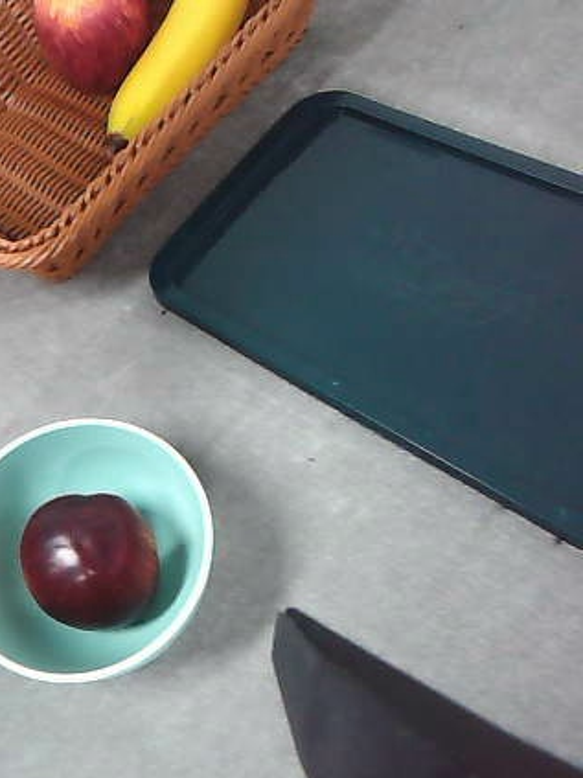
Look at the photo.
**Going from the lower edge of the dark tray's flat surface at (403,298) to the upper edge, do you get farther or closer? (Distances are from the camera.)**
Farther

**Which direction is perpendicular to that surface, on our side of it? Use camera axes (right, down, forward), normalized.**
x=-0.08, y=-0.49, z=-0.87

